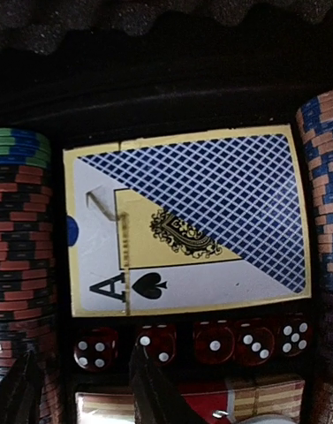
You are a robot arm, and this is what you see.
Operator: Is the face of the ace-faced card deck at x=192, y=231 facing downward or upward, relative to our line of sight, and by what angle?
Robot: Up by 2 degrees.
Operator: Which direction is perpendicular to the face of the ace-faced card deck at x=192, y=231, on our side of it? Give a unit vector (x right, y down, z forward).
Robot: [-0.01, -0.11, -0.99]
